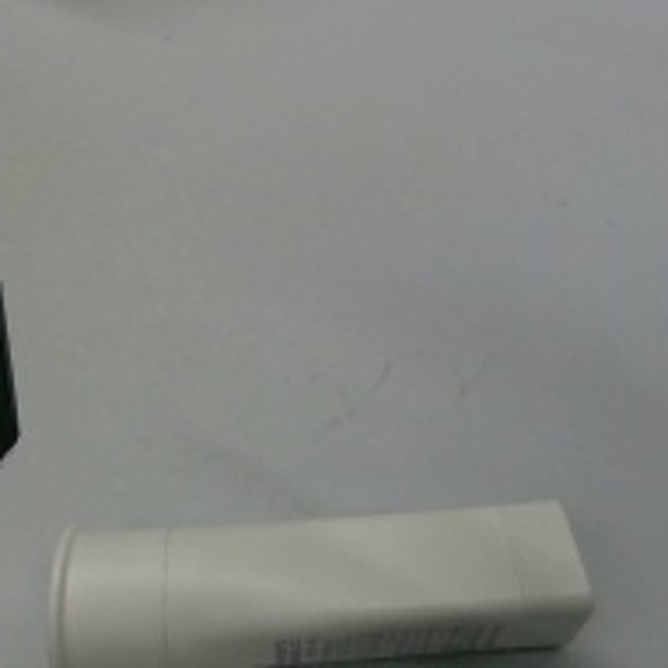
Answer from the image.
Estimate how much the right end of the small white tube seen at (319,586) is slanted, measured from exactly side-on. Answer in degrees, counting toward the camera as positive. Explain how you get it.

Ends: right (590,584); left (52,587)
Axis, left to right (right, down, forward): x=1.00, y=0.00, z=0.08
Result: -4

